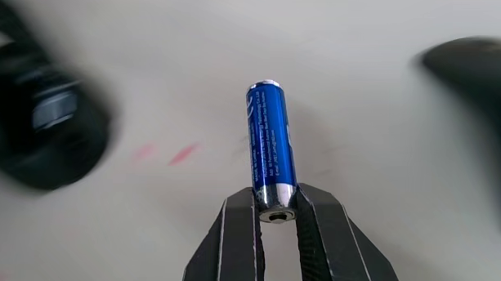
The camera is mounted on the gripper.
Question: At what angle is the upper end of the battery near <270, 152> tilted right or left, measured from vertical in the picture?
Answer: Left by 6 deg.

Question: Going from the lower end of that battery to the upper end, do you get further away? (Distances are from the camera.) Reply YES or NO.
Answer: YES

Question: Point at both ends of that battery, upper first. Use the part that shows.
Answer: <262, 80> and <277, 223>

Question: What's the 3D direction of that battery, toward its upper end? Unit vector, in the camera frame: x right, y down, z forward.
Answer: (-0.05, -0.80, 0.60)

